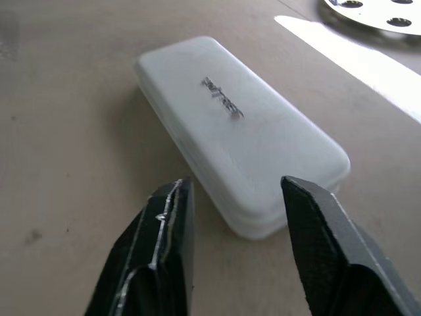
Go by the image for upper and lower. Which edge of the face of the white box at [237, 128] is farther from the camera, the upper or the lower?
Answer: Upper.
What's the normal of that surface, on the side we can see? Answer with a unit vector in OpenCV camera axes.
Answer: x=-0.06, y=-0.63, z=-0.77
